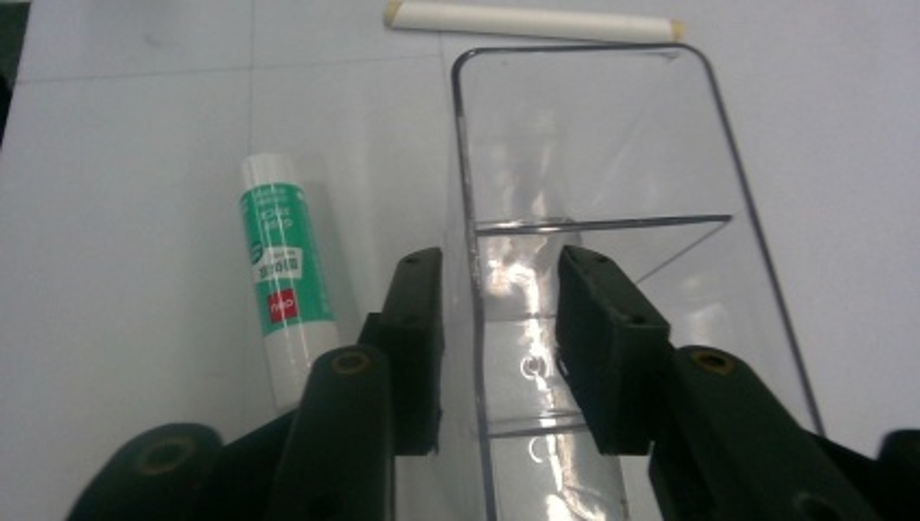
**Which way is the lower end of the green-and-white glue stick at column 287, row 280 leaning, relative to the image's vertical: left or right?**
Right.

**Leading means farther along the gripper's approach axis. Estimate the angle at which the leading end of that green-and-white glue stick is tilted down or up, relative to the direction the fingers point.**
54° up.

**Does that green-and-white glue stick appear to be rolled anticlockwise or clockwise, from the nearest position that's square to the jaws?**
Anticlockwise.

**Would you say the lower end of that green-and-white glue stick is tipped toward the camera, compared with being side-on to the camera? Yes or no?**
Yes.

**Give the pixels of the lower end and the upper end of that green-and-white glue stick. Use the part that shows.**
column 306, row 405 and column 269, row 154

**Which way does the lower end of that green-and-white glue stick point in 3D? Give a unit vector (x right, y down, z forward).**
[0.25, 0.92, -0.29]

